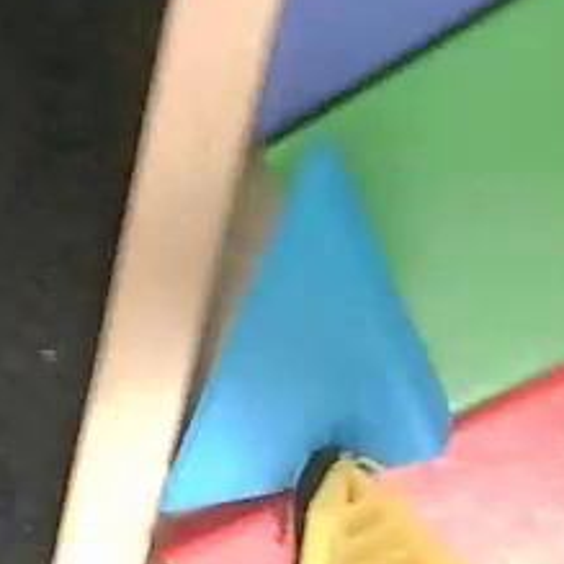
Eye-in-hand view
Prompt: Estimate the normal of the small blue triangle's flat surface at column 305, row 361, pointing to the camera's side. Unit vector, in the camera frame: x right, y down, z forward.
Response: x=-0.13, y=0.24, z=-0.96

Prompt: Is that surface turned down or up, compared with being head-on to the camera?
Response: down

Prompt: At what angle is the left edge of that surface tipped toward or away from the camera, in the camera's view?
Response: away by 7 degrees

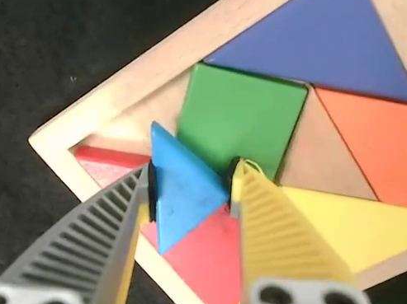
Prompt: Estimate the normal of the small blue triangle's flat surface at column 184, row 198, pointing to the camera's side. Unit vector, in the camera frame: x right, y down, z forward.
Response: x=-0.01, y=0.33, z=-0.94

